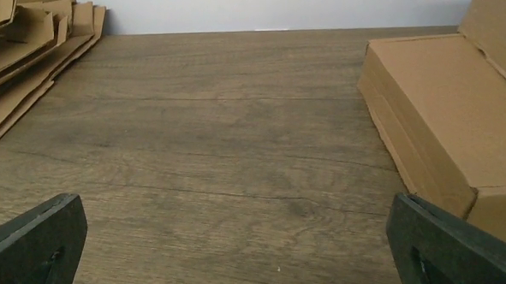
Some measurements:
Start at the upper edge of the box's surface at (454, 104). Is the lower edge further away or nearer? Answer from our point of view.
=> nearer
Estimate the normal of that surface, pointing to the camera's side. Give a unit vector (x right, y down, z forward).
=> (-0.08, -0.72, -0.69)
